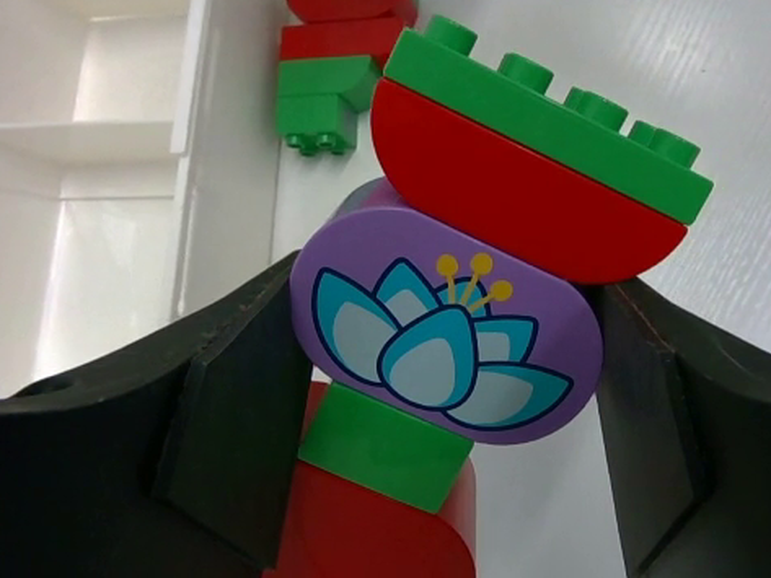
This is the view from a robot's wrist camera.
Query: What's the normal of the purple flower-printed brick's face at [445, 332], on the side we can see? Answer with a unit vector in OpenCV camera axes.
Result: (-0.15, 0.40, -0.90)
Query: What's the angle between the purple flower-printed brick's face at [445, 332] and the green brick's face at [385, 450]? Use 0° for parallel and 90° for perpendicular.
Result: 6 degrees
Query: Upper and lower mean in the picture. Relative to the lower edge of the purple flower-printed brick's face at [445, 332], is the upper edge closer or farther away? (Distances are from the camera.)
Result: closer
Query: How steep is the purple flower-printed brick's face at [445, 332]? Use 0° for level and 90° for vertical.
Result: 29 degrees
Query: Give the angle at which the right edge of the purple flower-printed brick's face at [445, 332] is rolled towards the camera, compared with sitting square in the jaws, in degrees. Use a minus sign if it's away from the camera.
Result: 1
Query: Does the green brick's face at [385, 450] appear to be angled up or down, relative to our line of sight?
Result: down
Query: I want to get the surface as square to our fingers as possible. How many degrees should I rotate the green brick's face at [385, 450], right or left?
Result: turn it 1 degree right
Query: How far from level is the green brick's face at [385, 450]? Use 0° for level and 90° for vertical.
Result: 23 degrees
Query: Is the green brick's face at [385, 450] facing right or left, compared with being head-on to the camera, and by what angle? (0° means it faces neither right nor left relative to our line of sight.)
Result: 9 degrees left
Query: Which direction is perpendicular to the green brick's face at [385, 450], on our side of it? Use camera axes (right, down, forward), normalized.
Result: (-0.15, 0.30, -0.94)
